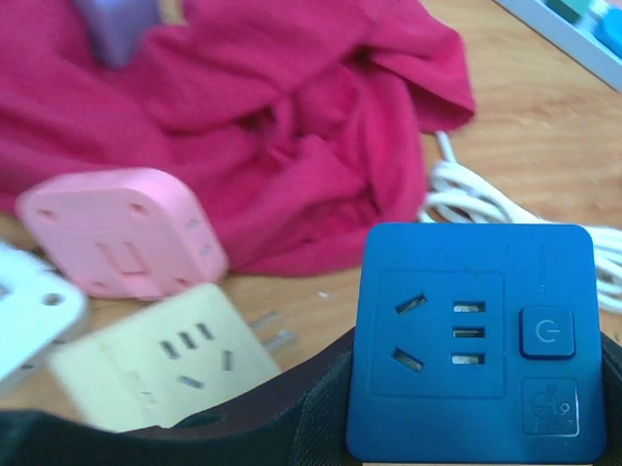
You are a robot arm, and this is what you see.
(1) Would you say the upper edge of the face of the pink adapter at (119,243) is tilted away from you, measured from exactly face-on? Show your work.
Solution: Normal (right, down, forward): (-0.34, 0.53, -0.78)
Result: No
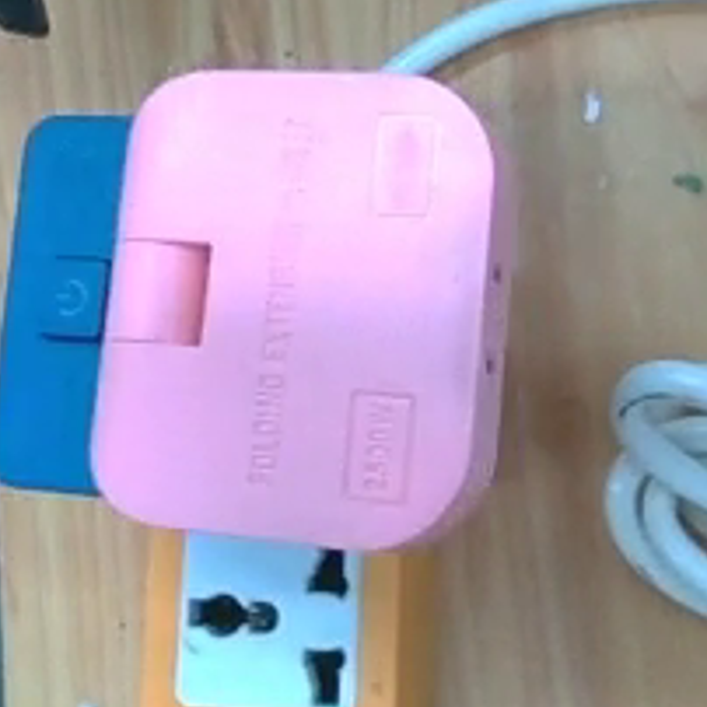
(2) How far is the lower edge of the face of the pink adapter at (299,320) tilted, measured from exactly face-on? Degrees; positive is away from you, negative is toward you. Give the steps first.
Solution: Normal (right, down, forward): (-0.29, -0.09, -0.95)
Result: -7
